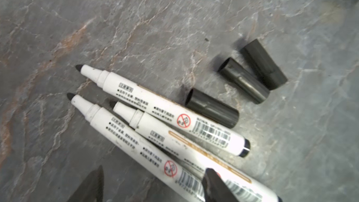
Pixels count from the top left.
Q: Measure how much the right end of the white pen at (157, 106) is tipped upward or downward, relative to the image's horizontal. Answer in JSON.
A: {"direction": "down", "degrees": 26}
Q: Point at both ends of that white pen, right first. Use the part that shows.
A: (249, 151) and (76, 65)
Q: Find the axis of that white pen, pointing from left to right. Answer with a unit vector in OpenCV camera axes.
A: (0.90, 0.41, 0.14)
